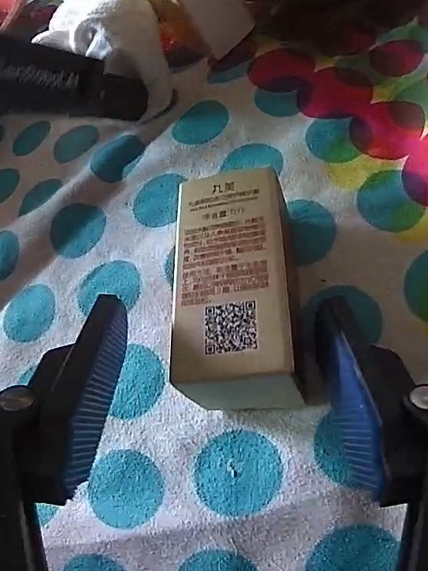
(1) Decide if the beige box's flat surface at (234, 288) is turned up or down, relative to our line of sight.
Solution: up
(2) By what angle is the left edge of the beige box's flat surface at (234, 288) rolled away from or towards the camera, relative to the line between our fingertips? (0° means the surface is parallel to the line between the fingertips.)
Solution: 17 degrees away from the camera
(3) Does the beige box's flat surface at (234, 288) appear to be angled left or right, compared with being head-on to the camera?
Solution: left
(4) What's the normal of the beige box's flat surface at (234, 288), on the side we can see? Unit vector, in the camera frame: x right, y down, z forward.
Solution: x=-0.30, y=-0.43, z=-0.85
